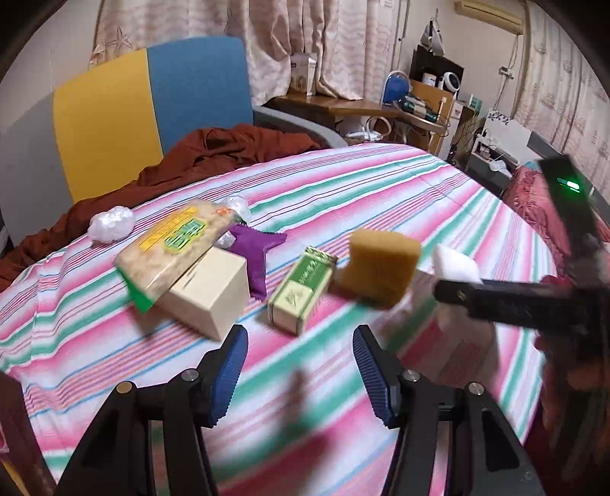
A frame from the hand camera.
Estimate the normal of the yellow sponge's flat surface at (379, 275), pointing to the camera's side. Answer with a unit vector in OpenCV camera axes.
[-0.33, 0.65, -0.69]

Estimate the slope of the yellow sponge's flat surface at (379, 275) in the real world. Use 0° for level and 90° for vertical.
89°

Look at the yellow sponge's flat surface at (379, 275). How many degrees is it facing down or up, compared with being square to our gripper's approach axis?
down by 33°

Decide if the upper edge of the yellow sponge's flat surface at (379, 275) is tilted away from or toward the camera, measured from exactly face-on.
toward

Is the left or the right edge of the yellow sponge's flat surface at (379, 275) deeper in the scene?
left

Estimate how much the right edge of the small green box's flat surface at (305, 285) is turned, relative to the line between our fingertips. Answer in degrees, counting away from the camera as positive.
4

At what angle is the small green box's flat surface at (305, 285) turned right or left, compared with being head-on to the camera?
right by 7°

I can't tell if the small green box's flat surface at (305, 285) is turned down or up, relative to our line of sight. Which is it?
up

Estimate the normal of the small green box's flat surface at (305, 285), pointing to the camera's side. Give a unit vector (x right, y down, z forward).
[0.10, -0.71, -0.69]

